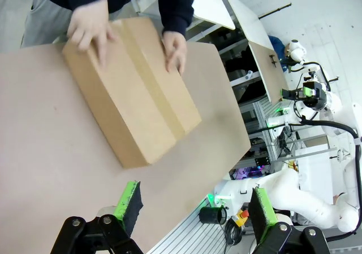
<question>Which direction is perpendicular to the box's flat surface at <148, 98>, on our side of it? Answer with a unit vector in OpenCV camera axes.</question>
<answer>[0.70, -0.21, -0.68]</answer>
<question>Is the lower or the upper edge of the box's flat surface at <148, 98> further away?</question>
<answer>Upper.</answer>
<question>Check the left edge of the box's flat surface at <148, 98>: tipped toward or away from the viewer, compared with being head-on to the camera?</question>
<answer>Toward.</answer>
